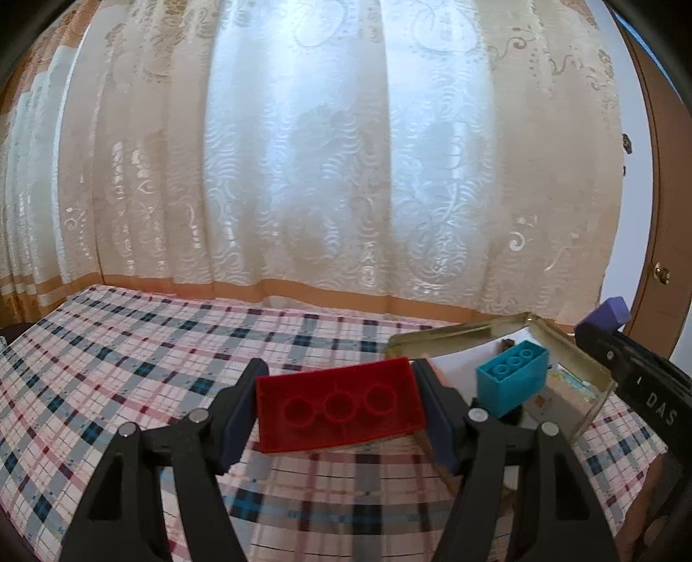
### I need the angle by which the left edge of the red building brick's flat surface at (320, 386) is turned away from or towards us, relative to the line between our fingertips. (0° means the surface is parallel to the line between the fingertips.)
4° towards

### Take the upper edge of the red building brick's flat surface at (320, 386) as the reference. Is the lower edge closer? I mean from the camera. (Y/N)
Y

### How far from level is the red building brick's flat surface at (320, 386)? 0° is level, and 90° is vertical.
28°

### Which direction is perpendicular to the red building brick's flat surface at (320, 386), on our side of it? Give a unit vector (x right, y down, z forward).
[0.11, -0.65, -0.75]

